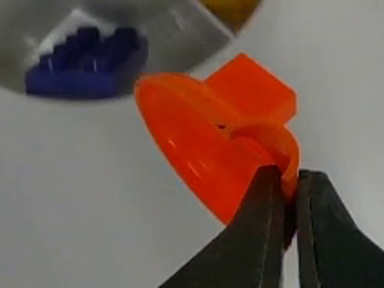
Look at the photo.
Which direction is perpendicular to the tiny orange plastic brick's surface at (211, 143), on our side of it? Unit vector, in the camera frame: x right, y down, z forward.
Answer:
[-0.60, 0.44, -0.66]
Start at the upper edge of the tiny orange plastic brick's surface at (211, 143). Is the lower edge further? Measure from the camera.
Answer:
yes
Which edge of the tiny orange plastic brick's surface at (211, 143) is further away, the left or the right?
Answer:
left
